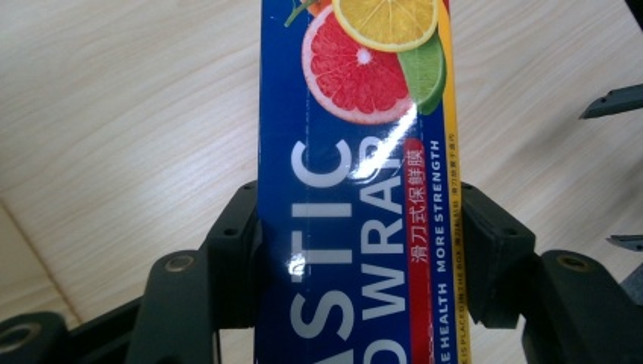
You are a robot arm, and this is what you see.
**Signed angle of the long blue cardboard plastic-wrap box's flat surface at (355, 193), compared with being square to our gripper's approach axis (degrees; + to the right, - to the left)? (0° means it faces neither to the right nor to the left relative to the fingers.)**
3

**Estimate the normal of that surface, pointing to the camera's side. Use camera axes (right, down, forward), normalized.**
[0.04, -0.14, -0.99]

